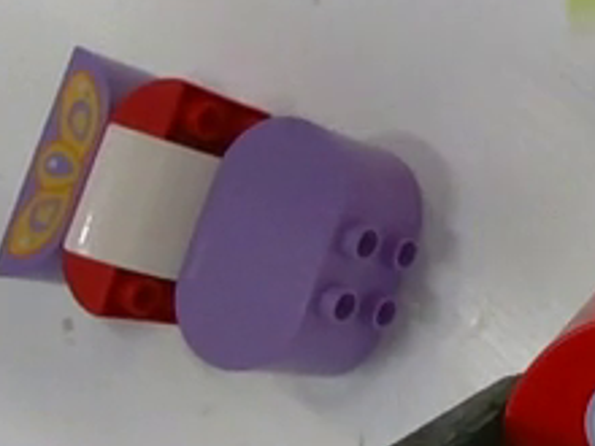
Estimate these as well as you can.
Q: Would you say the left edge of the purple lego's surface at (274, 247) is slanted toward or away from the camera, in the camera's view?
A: away
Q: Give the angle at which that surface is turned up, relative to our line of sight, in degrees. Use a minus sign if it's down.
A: 11
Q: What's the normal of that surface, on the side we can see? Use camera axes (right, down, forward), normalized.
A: [-0.60, -0.17, -0.78]
